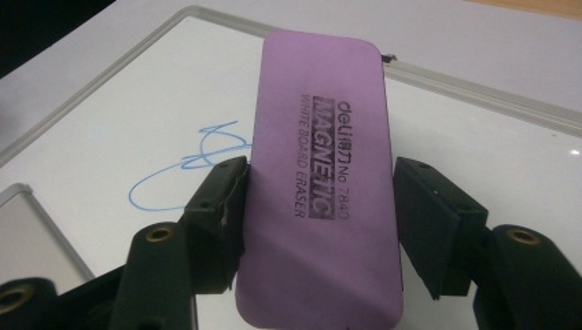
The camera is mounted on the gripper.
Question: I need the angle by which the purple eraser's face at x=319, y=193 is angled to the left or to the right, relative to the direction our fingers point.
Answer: 2 degrees to the right

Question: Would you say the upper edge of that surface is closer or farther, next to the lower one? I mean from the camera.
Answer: farther

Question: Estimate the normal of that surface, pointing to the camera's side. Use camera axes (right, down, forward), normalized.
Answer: [0.03, -0.33, -0.94]

